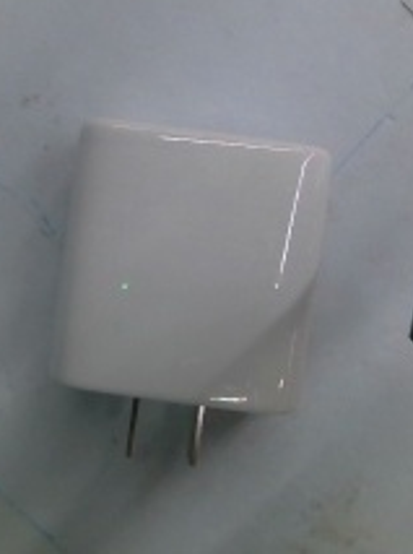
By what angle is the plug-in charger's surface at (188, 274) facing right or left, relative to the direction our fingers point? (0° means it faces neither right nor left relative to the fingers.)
2 degrees left

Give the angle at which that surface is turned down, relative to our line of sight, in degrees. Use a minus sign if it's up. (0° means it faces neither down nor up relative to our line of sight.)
3

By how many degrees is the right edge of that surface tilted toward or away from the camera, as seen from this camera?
3 degrees away

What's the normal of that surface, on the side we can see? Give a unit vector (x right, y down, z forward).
[0.09, 0.05, -0.99]

